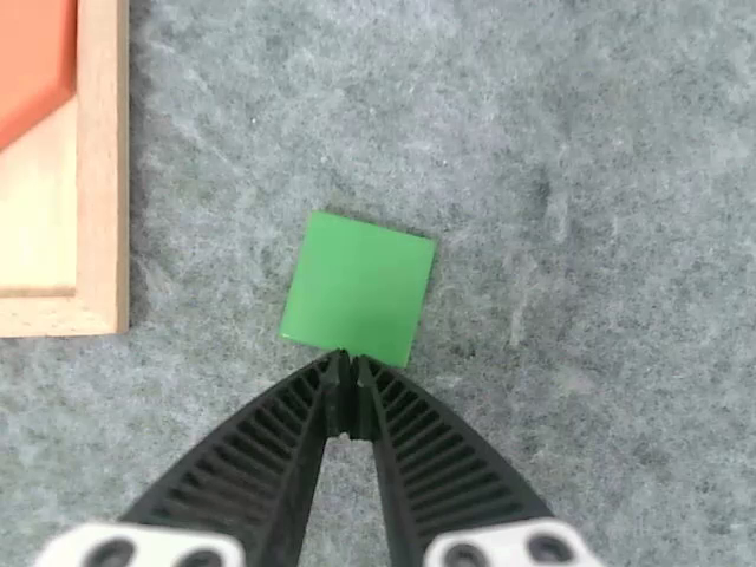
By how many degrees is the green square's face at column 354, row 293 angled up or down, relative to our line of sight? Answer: up by 2°
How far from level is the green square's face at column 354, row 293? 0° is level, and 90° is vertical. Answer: 2°
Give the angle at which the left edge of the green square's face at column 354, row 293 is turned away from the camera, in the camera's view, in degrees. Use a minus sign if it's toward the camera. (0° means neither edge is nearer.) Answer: -5
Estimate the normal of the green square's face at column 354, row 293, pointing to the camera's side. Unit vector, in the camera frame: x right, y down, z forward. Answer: [0.13, -0.05, -0.99]
